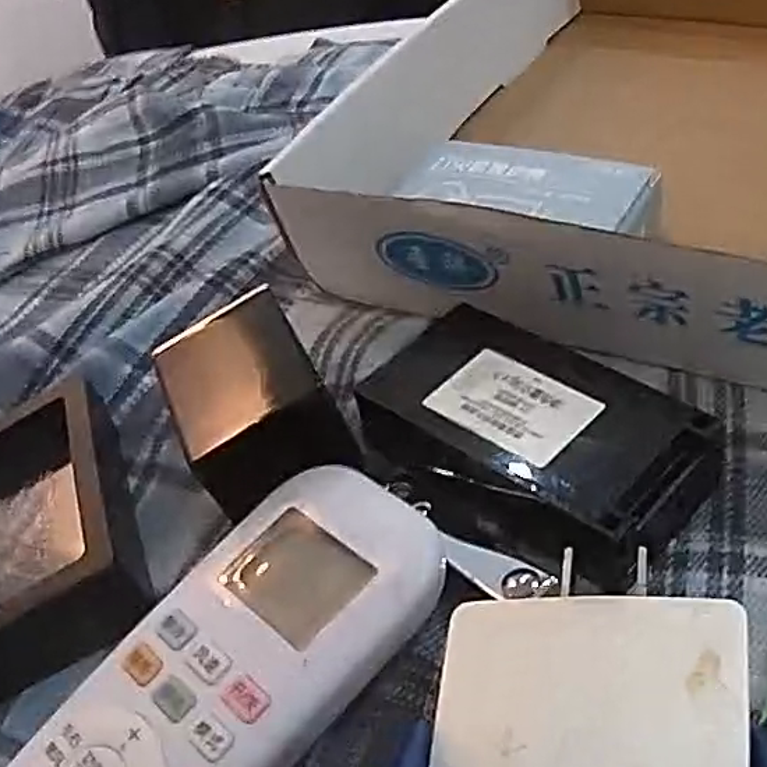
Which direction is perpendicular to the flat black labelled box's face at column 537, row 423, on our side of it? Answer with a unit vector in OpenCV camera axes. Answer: (-0.26, -0.72, -0.64)
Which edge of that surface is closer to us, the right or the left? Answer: the right edge
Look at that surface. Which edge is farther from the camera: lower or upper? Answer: the upper edge
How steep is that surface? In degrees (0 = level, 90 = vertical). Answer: 2 degrees
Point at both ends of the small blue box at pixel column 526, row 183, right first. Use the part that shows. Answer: column 654, row 203 and column 396, row 168
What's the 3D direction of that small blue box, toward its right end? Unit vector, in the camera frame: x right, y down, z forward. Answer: (0.82, 0.21, -0.53)
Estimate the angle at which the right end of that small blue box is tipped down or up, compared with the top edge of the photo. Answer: down by 8 degrees
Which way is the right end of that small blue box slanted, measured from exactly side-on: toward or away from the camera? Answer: toward the camera
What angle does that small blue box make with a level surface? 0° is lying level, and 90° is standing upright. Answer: 0 degrees
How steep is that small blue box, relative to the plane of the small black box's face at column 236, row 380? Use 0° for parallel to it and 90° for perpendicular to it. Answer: 3 degrees
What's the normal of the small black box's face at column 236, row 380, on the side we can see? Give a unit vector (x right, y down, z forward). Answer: (-0.32, -0.67, -0.67)
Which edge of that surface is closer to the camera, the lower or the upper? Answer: the lower edge
